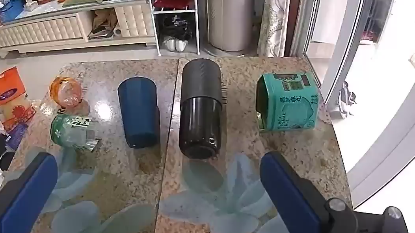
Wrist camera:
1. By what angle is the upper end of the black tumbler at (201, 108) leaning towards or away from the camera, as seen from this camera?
away by 33 degrees
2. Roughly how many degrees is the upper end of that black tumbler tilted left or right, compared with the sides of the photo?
0 degrees
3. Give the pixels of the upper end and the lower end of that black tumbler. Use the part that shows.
(200, 58) and (200, 158)
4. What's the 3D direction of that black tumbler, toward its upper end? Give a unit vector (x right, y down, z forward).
(-0.02, -0.87, 0.49)
